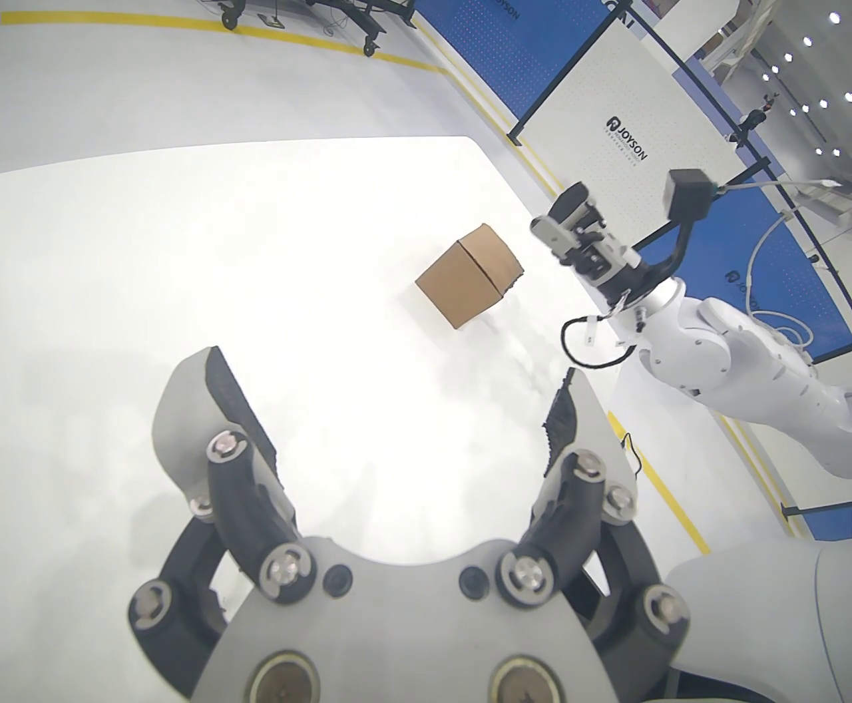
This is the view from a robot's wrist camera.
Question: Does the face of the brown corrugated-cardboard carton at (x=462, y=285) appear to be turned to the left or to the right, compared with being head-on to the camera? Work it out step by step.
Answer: Normal (right, down, forward): (-0.41, 0.54, -0.73)
Result: To the left

